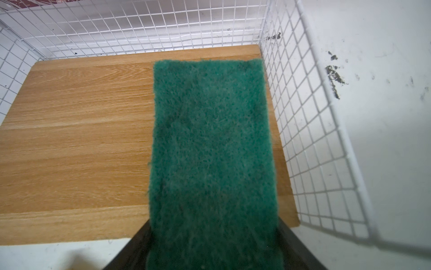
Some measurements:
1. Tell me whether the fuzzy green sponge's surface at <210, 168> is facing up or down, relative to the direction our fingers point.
up
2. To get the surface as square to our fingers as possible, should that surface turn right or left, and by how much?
0°
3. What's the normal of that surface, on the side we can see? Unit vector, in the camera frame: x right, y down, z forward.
(0.01, -0.23, -0.97)
